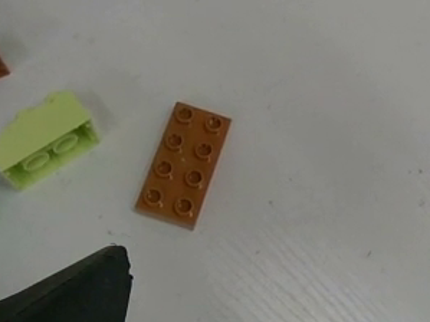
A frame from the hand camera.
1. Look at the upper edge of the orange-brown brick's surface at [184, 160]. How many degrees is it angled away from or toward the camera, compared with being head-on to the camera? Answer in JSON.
{"direction": "away", "degrees": 21}
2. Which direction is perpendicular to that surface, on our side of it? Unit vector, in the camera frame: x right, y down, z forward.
x=0.01, y=-0.35, z=-0.94
